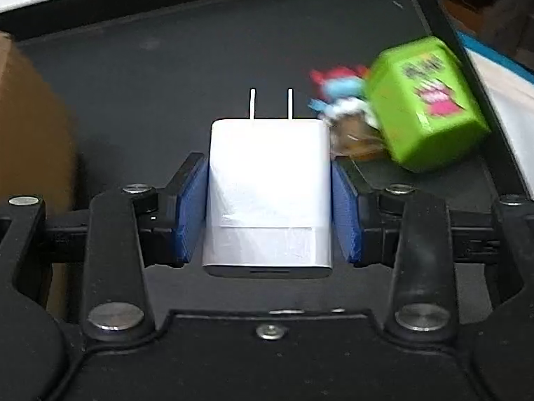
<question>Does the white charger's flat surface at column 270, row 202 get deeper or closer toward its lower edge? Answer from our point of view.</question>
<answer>Closer.</answer>
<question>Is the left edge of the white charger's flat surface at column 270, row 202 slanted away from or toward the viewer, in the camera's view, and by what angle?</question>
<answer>5 deg away from the viewer.</answer>
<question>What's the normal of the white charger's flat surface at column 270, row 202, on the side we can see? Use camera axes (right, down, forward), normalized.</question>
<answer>x=-0.08, y=-0.31, z=-0.95</answer>
